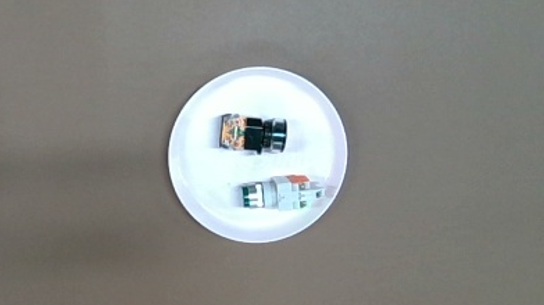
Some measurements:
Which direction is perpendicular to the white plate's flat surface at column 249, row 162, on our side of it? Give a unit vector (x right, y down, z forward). (0.16, 0.14, -0.98)
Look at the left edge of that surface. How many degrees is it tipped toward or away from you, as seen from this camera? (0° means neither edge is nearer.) 7 deg toward.
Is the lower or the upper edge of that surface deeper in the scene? Lower.
